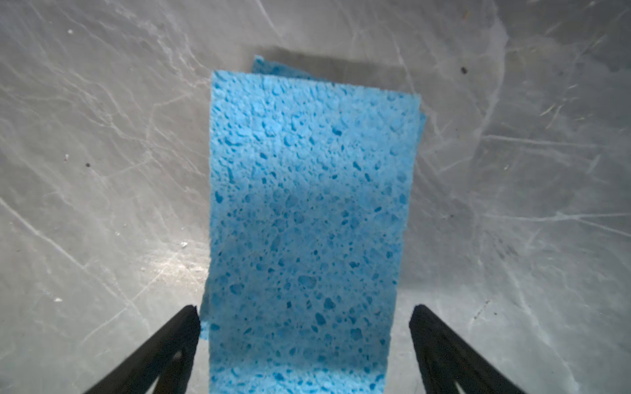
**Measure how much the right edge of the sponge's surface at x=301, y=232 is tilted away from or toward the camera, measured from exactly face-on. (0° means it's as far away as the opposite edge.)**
Away from the camera by 2 degrees

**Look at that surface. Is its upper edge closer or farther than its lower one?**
Closer

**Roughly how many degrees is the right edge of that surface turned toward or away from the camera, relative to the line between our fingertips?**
Away from the camera by 3 degrees

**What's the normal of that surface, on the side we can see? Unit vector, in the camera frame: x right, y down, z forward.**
x=0.09, y=0.16, z=-0.98

